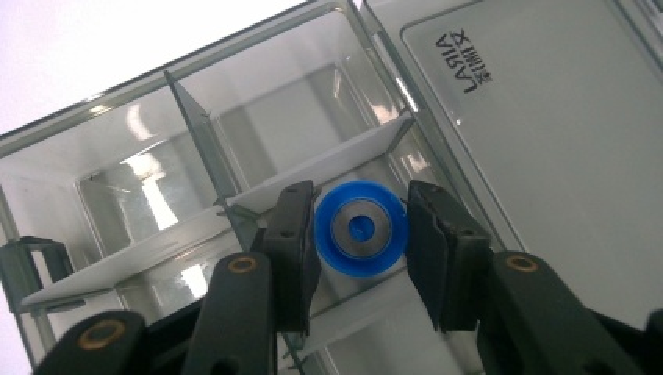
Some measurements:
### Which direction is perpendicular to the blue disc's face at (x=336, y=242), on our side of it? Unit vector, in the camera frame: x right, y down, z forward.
(-0.06, 0.11, -0.99)

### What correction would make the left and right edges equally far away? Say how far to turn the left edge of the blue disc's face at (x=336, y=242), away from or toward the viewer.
turn it toward the viewer by 3 degrees

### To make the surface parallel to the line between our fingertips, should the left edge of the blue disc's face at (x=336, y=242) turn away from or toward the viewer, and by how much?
turn it toward the viewer by 4 degrees

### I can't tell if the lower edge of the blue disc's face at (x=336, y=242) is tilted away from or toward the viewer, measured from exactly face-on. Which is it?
away

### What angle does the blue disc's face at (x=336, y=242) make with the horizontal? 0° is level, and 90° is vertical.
15 degrees

